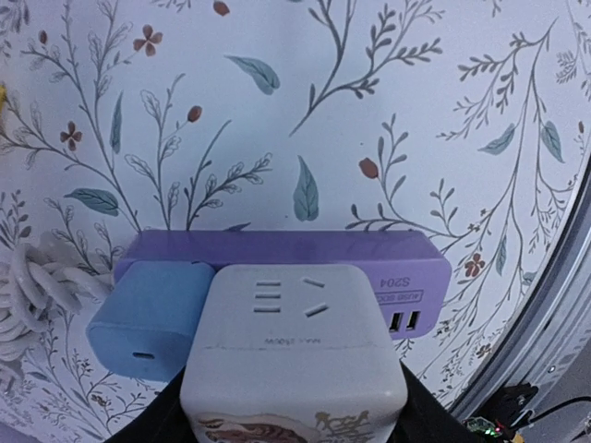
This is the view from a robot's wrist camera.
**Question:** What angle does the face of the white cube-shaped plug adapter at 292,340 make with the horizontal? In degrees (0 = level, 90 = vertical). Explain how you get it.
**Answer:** Normal (right, down, forward): x=0.01, y=-0.91, z=-0.41
Up: x=0.06, y=0.39, z=-0.92
Result: 89°

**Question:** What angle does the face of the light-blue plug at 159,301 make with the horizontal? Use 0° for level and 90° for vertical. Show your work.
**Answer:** Normal (right, down, forward): x=0.01, y=-0.90, z=-0.44
Up: x=0.06, y=0.39, z=-0.92
Result: 87°

